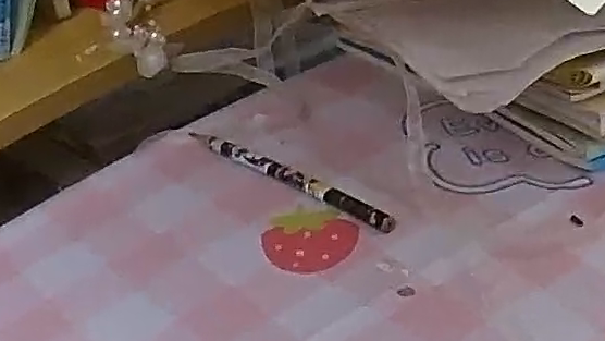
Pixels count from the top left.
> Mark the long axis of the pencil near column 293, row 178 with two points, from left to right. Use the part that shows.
column 189, row 134 and column 394, row 228
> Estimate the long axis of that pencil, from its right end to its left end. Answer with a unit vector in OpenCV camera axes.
(-0.67, -0.29, 0.69)
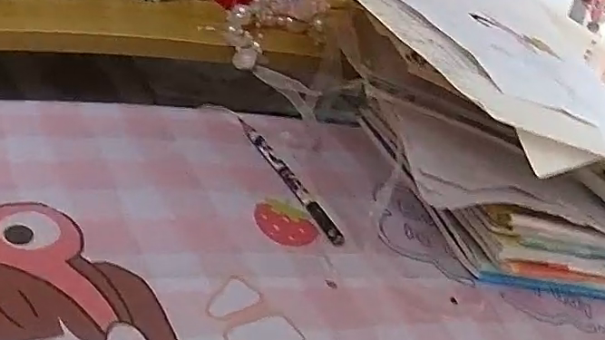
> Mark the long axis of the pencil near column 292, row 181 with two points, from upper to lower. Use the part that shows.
column 239, row 120 and column 342, row 245
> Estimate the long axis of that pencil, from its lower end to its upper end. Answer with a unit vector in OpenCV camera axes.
(-0.50, -0.56, 0.66)
